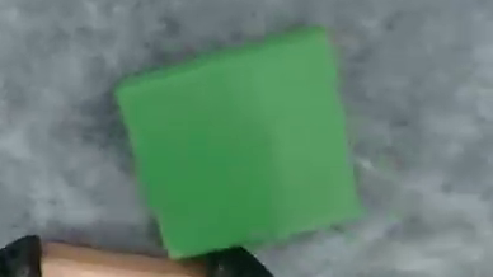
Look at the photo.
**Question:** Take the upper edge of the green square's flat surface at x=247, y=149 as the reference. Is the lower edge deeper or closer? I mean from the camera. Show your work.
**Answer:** Normal (right, down, forward): [0.12, 0.33, -0.94]
Result: Deeper

